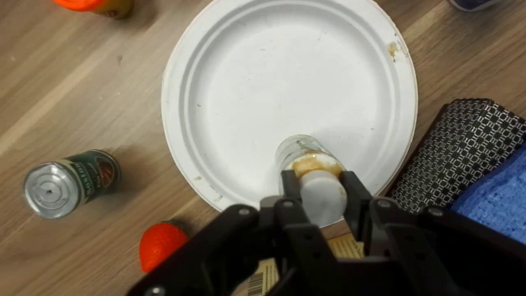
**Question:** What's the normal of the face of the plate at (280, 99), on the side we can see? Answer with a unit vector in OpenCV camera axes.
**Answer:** x=-0.06, y=0.17, z=-0.98

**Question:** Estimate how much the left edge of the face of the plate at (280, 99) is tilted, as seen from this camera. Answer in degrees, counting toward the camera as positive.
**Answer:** 0

